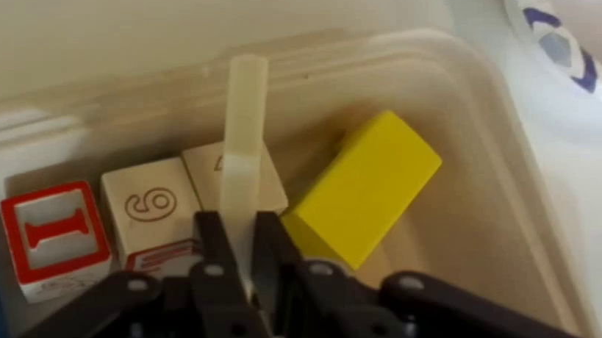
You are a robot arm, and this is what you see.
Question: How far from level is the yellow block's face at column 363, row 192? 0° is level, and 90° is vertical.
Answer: 1°

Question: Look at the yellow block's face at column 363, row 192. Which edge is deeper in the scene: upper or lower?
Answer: the upper edge

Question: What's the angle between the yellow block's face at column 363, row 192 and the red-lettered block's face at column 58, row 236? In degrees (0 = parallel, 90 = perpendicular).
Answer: 2°

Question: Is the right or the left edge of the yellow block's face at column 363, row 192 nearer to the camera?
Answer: the left edge

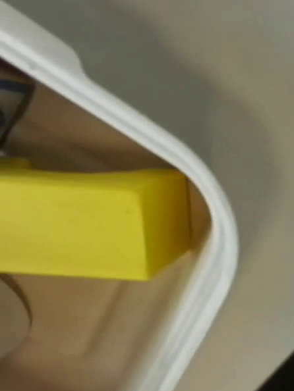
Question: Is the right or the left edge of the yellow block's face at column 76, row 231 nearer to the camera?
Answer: the right edge

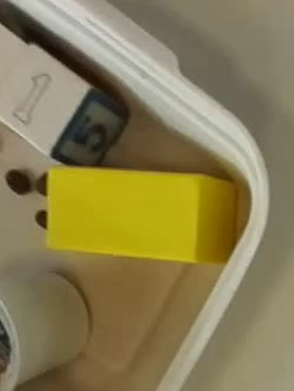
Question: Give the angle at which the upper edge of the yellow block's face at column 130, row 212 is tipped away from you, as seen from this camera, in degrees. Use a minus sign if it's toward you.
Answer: 3

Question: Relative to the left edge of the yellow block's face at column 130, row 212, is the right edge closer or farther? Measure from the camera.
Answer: closer

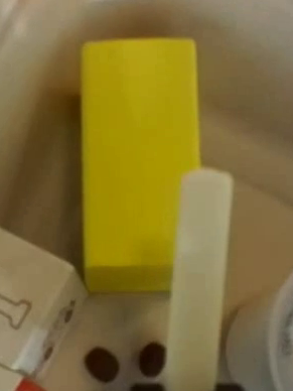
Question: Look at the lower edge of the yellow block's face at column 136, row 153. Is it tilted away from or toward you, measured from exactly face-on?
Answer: toward me

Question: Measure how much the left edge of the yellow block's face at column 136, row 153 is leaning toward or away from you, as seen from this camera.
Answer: 5° toward me

